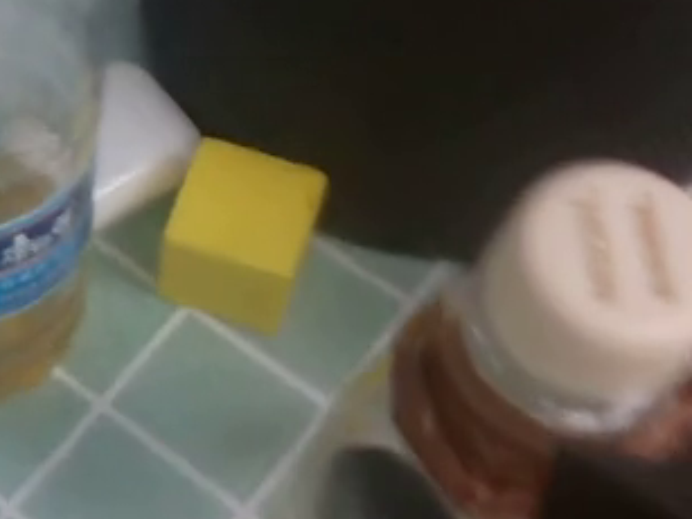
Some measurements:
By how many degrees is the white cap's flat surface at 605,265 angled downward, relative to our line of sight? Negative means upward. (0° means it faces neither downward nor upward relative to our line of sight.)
-29

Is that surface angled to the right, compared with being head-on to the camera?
Yes.

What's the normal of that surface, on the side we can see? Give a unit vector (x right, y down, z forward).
x=0.21, y=-0.45, z=-0.87

